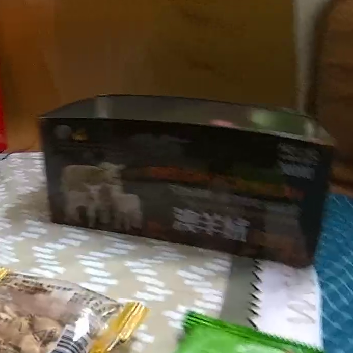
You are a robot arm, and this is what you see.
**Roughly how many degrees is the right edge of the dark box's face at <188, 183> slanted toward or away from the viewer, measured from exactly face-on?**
toward the viewer by 13°

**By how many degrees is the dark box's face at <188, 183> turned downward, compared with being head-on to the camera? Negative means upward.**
17

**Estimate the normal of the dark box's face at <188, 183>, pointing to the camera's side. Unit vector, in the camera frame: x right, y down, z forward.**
x=-0.24, y=0.28, z=-0.93

